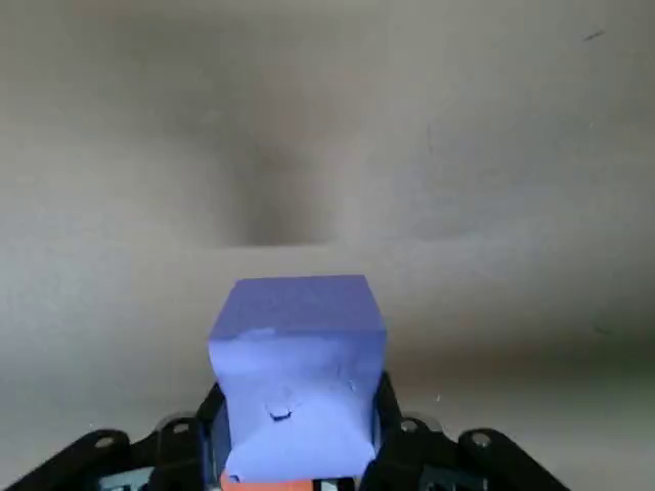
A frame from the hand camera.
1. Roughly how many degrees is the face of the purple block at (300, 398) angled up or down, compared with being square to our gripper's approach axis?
7 degrees down
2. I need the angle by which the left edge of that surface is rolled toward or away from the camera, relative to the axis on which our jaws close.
3 degrees toward
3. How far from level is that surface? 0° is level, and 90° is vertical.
8 degrees
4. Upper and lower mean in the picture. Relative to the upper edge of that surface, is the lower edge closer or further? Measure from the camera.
further
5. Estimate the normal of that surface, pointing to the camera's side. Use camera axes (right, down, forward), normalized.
(0.05, 0.24, -0.97)
